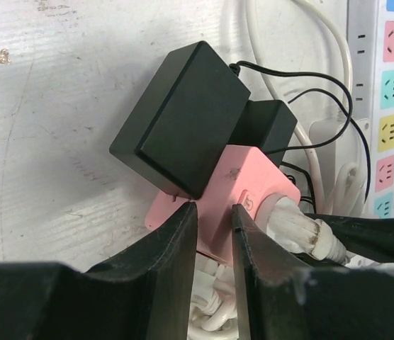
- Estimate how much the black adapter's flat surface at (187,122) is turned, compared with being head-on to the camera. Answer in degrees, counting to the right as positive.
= 33
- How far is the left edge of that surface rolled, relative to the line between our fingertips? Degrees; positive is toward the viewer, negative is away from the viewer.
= 41
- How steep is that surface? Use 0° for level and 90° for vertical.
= 12 deg
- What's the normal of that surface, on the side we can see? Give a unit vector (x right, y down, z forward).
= (0.57, 0.03, -0.82)
